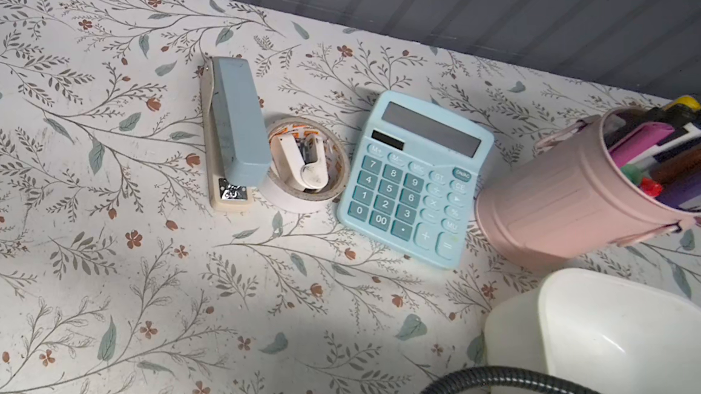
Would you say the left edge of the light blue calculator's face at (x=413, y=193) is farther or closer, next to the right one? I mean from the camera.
Closer.

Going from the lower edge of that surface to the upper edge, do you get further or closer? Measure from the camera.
Further.

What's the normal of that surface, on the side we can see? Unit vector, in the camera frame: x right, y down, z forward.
x=0.50, y=-0.37, z=-0.79

